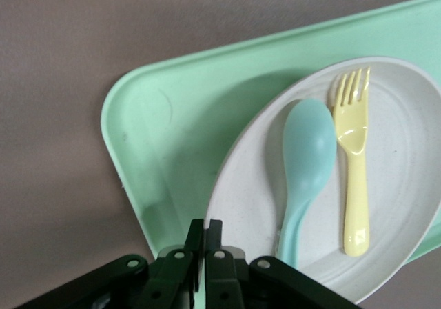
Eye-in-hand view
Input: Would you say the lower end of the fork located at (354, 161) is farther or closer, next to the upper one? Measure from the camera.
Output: Farther
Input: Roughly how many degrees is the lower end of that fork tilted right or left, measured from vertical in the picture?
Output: Right by 3°
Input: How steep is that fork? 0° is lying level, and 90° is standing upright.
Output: 0°
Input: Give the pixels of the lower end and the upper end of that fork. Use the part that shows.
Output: (359, 257) and (349, 70)
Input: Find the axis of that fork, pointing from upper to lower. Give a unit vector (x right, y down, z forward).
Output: [0.24, 0.88, 0.40]
